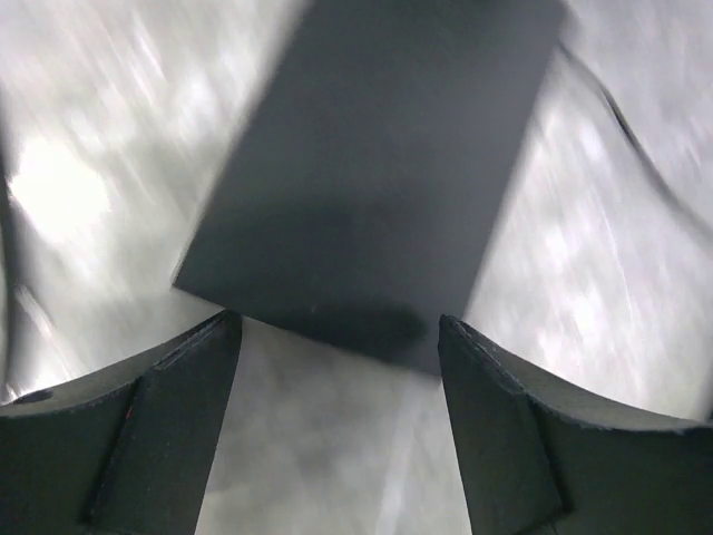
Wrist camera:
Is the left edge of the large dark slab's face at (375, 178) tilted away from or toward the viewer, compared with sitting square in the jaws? Toward.
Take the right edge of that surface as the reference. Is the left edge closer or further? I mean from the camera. Closer.
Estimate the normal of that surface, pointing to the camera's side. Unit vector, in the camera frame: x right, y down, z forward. (0.40, 0.07, -0.91)
